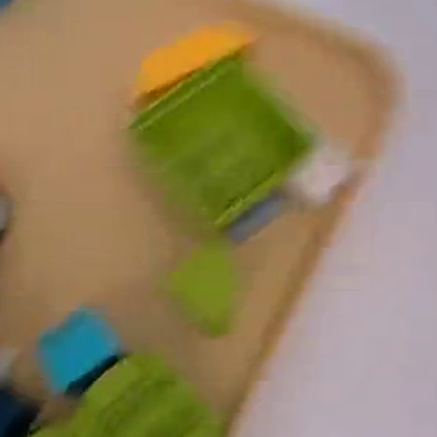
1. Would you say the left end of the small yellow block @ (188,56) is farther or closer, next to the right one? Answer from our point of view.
Closer
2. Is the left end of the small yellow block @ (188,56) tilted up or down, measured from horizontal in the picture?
Down
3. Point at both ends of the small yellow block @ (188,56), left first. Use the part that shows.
(129,87) and (250,23)
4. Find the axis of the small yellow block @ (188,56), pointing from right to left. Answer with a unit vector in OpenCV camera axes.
(-0.87, 0.47, -0.18)
